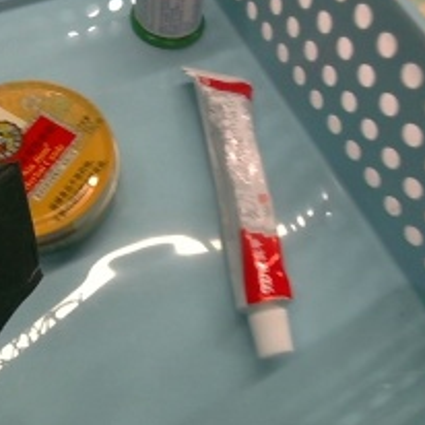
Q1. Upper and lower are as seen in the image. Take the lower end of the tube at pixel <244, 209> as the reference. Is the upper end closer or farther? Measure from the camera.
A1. Farther

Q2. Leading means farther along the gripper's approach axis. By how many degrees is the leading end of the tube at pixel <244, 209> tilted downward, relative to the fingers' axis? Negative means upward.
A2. -48

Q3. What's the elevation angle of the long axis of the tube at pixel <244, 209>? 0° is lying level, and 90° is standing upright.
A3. 2°

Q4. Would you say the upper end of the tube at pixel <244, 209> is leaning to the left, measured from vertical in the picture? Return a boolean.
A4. True

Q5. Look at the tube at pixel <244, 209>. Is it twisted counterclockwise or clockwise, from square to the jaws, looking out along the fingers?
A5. CCW

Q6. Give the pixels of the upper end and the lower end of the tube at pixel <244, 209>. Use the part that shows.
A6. <213, 61> and <275, 357>

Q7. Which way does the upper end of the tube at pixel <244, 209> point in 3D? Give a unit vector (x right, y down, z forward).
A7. x=-0.15, y=-0.89, z=0.43

